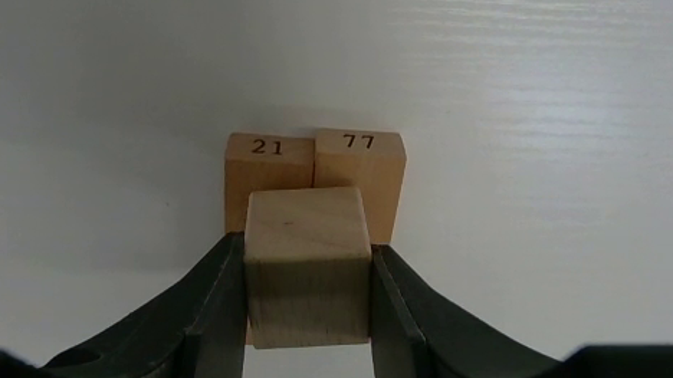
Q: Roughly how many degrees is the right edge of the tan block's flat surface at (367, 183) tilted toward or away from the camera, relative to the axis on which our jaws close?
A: away by 1°
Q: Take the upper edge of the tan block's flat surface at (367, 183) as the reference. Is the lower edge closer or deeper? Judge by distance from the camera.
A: deeper
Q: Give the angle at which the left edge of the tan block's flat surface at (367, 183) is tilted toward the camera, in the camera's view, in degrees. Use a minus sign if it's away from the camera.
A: 7
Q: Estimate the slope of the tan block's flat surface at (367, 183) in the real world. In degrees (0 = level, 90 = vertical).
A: 5°
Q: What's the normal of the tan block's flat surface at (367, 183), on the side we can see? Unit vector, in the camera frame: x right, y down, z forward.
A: (0.06, 0.50, -0.86)
